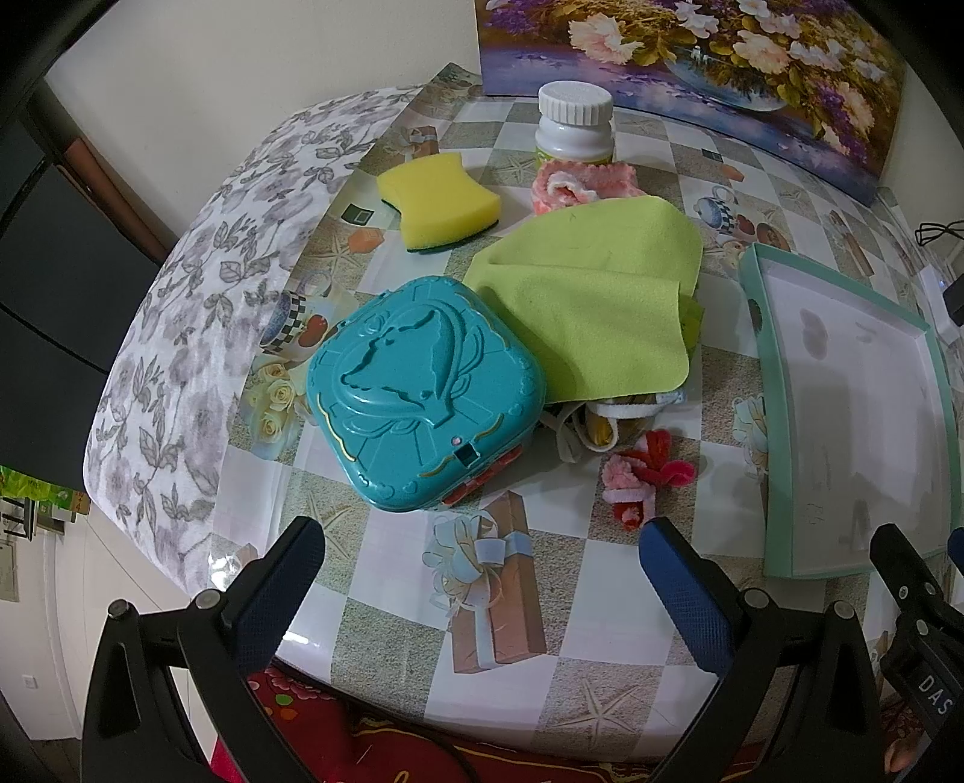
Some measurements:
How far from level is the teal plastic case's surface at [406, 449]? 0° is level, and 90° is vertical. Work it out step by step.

Normal (right, down, forward): [-0.08, -0.30, -0.95]
Up: [-0.12, -0.37, -0.92]
Result: 5°

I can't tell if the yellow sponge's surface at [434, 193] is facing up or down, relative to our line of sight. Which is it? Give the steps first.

Normal (right, down, forward): [-0.03, -0.37, -0.93]
Result: Up

